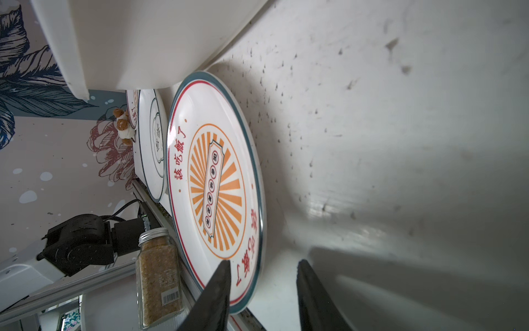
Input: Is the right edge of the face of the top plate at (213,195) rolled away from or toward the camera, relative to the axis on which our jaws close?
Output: Toward.
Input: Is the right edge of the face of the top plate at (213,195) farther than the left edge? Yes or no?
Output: No.
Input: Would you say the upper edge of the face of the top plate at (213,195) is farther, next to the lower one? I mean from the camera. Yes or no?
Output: No.
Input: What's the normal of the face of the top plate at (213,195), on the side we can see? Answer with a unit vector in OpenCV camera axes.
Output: x=-0.73, y=0.11, z=-0.67
